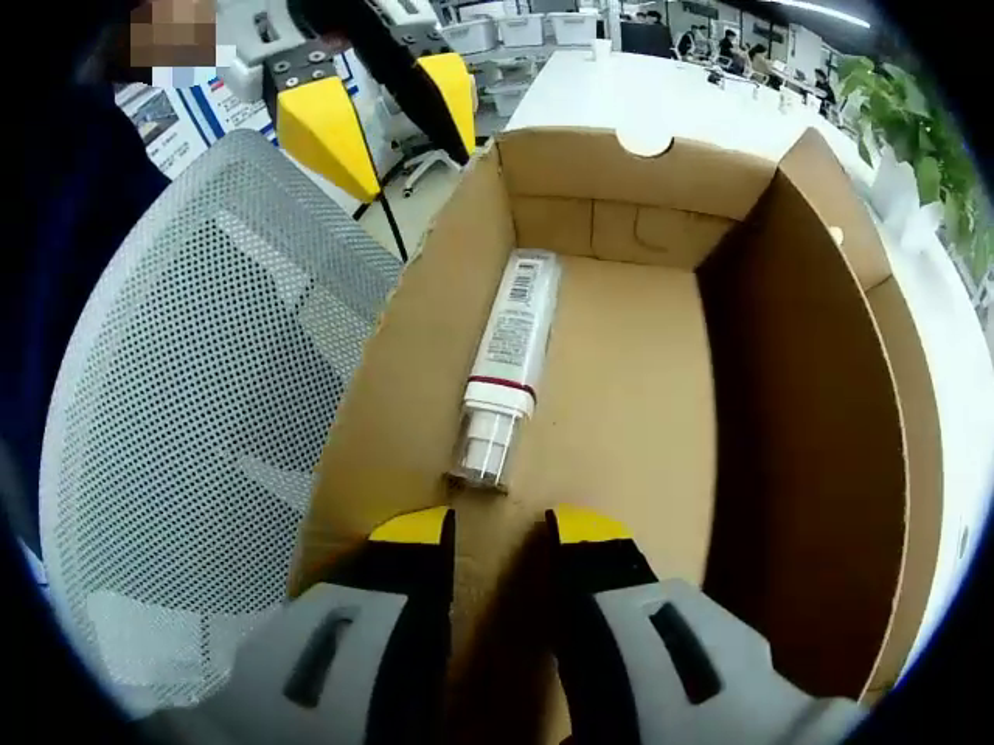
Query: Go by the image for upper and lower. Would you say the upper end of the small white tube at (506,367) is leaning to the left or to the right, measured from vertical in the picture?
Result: to the right
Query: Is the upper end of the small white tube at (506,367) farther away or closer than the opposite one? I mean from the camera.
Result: farther away
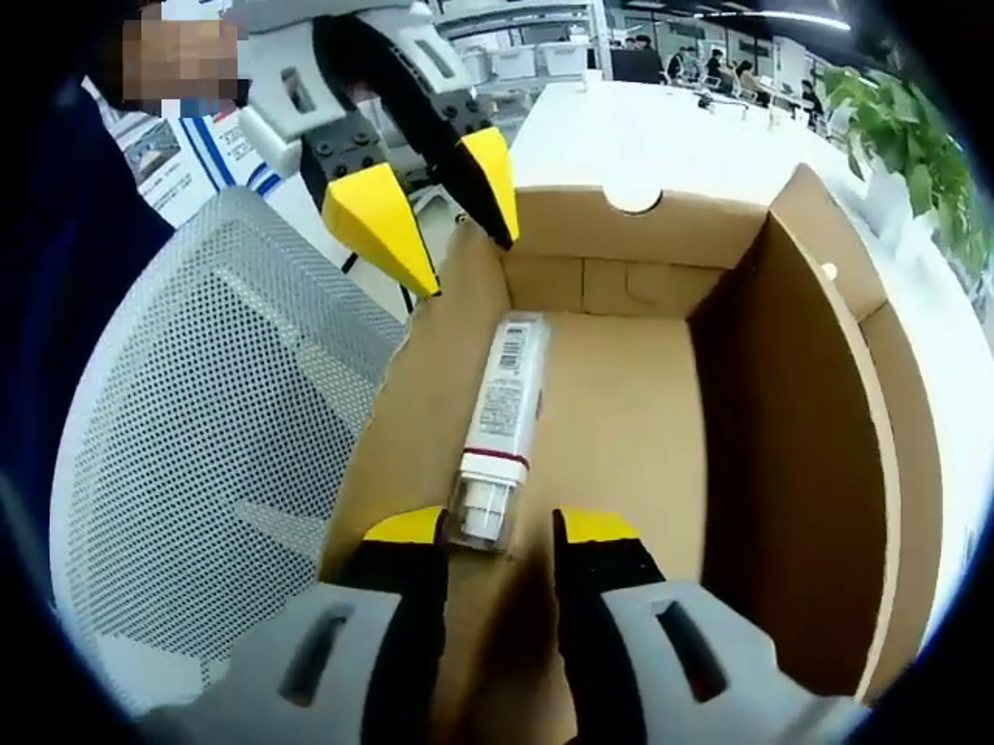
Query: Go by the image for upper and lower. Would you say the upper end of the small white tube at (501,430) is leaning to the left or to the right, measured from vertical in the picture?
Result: to the right
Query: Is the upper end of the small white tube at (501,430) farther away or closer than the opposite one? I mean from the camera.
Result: farther away
